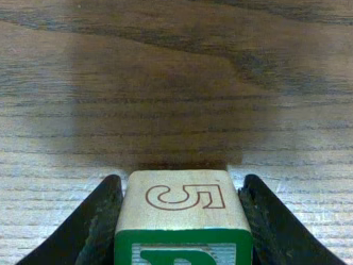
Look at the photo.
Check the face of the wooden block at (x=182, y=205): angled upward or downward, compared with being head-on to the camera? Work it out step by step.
Normal (right, down, forward): (-0.03, -0.93, -0.36)
Result: Up

